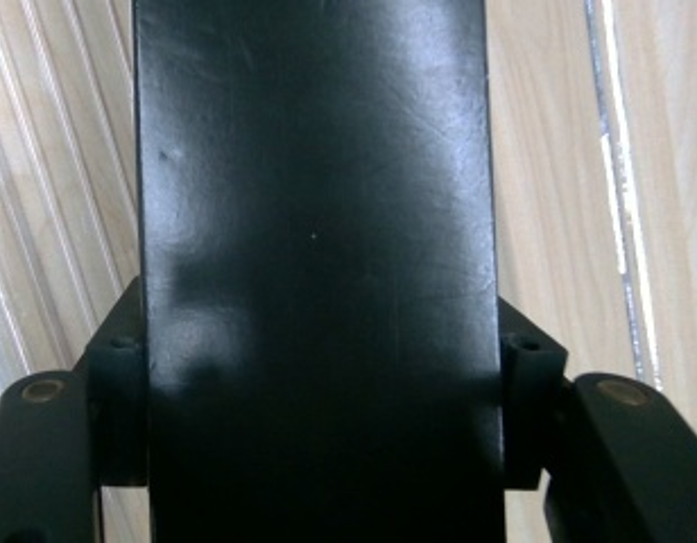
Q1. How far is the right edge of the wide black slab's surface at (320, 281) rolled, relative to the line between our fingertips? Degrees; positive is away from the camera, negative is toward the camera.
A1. 0

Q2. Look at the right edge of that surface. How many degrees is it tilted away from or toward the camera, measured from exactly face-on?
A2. away from the camera by 7 deg

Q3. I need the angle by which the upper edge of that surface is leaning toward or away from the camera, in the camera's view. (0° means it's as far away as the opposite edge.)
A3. toward the camera by 1 deg

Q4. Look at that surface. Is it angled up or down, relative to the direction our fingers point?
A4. up

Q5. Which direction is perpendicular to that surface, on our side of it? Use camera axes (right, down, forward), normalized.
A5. x=0.18, y=-0.01, z=-0.98

